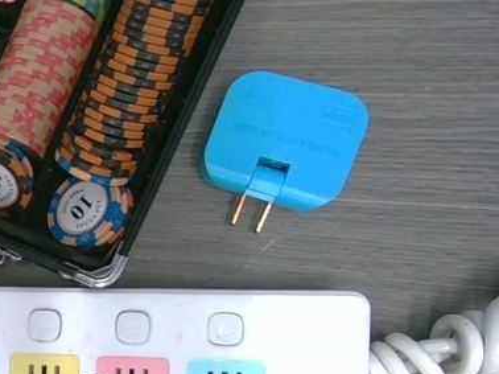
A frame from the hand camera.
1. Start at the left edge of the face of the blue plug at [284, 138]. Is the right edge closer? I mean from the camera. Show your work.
Normal (right, down, forward): [0.27, -0.20, -0.94]
Result: Nope.
